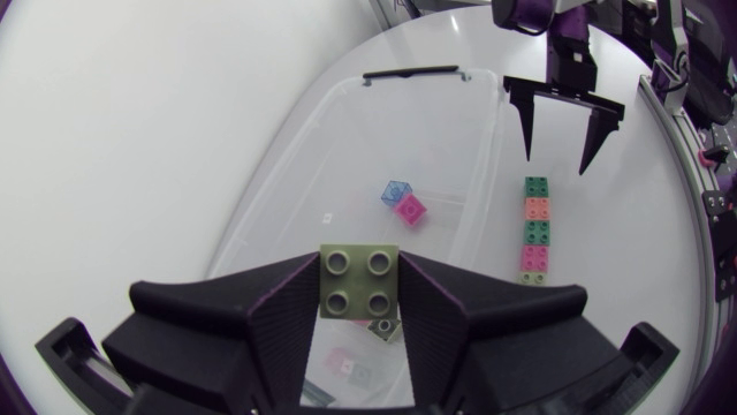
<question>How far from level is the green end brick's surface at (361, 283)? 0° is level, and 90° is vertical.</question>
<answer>37 degrees</answer>
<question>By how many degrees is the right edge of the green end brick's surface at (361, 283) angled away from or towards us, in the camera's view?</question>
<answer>2 degrees towards</answer>
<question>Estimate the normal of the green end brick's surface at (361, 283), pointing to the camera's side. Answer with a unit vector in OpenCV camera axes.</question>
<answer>(0.00, -0.06, -1.00)</answer>
